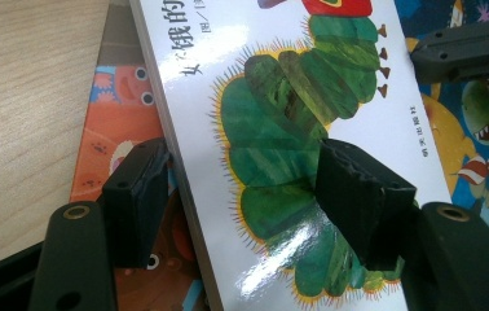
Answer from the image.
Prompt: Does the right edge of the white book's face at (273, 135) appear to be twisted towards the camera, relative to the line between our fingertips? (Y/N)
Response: N

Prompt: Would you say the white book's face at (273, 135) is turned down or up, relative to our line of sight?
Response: up

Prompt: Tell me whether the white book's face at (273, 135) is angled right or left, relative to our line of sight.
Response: right

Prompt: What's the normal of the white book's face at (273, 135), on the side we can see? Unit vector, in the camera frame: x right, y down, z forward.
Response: x=0.45, y=-0.10, z=-0.89

